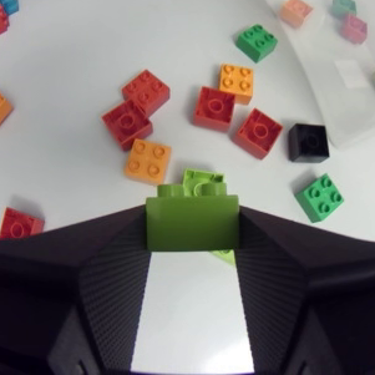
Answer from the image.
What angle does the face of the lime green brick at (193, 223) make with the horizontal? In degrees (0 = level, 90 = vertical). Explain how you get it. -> Normal (right, down, forward): [-0.06, 0.10, -0.99]
Up: [0.06, -0.21, -0.98]
Result: 19°.
